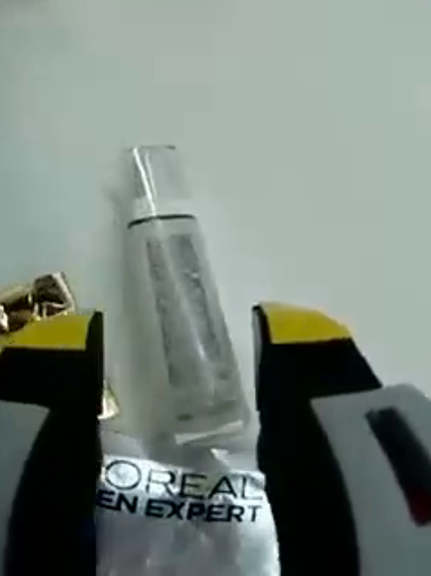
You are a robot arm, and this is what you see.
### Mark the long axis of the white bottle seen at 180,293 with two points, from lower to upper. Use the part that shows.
218,438 and 146,145

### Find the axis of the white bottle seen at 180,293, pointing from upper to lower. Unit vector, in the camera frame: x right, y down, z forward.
(0.26, 0.88, -0.39)

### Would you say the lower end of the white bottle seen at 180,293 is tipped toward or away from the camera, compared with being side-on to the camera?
Toward.

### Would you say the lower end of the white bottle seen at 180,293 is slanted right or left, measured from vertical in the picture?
Right.

